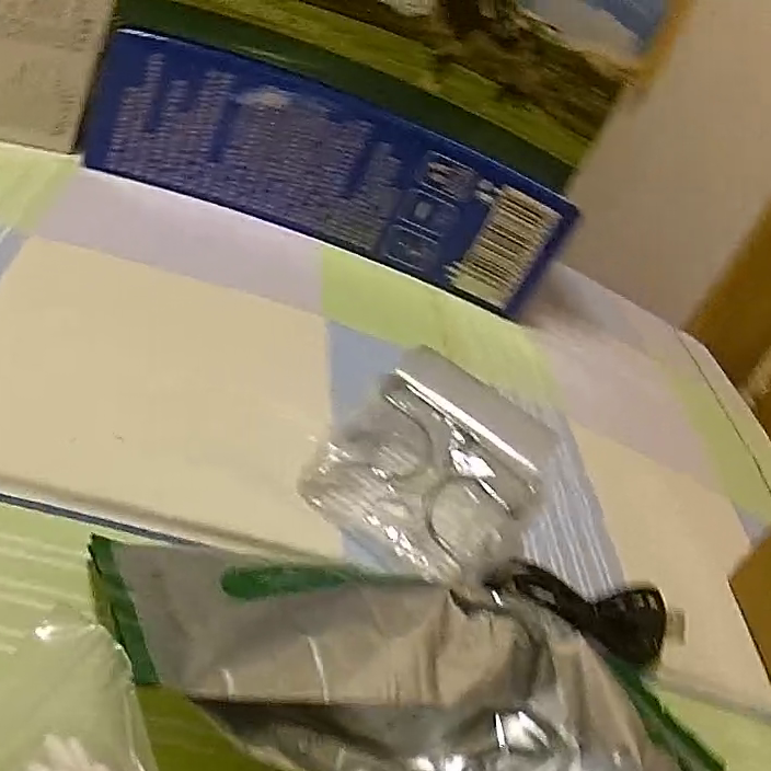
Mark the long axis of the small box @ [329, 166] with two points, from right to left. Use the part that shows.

[552, 271] and [93, 91]

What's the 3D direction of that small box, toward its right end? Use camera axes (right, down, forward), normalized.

(0.88, 0.34, 0.33)

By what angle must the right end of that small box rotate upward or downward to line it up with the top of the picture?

Turn it 21° upward

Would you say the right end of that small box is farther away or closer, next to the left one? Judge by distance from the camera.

Farther away

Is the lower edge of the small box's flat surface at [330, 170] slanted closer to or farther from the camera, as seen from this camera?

Farther from the camera

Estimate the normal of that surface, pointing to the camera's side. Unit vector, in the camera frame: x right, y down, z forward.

(0.10, 0.53, -0.84)

